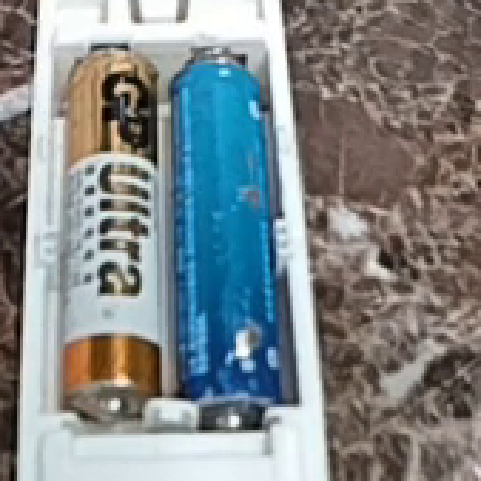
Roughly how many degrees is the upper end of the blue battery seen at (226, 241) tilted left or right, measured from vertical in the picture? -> 1° left.
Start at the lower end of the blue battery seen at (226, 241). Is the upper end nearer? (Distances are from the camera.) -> No.
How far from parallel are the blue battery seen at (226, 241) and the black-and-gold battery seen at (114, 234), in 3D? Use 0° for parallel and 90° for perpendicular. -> 2°.
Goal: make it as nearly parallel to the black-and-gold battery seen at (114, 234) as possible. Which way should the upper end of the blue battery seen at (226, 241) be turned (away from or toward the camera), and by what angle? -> Turn it 1° away from the camera.
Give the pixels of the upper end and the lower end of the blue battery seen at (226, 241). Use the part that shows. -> (220, 54) and (229, 428)
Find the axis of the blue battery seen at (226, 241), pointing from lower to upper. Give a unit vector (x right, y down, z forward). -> x=-0.02, y=-0.86, z=0.51
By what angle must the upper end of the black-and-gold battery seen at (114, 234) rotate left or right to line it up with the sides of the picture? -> 0°.
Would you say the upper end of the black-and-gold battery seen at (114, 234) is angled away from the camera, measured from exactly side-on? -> Yes.
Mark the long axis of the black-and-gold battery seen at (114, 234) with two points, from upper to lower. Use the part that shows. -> (115, 49) and (114, 419)
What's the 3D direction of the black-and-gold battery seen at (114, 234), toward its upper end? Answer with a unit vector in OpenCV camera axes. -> x=-0.05, y=-0.85, z=0.53
